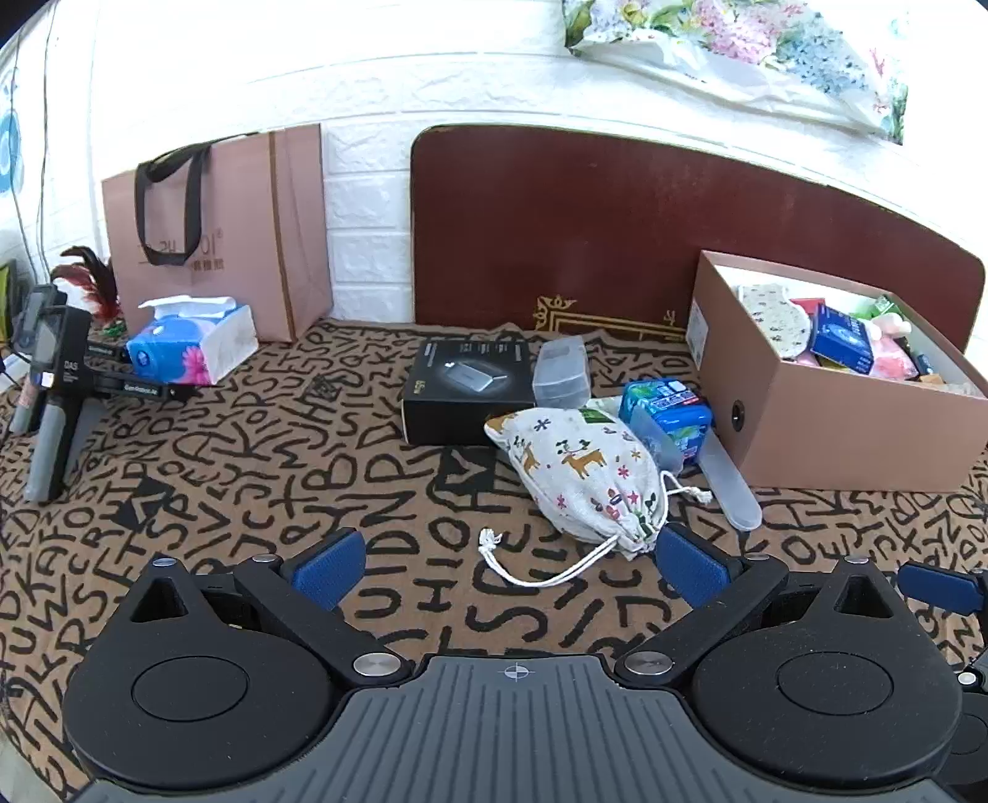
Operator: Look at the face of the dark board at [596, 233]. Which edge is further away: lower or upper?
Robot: lower
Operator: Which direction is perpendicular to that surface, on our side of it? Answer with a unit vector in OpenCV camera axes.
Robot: x=-0.17, y=0.50, z=-0.85
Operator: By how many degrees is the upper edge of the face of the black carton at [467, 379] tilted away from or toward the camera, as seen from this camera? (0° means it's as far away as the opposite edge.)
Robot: away by 58 degrees
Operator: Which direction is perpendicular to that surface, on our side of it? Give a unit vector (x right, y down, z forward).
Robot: x=0.02, y=-0.82, z=-0.57
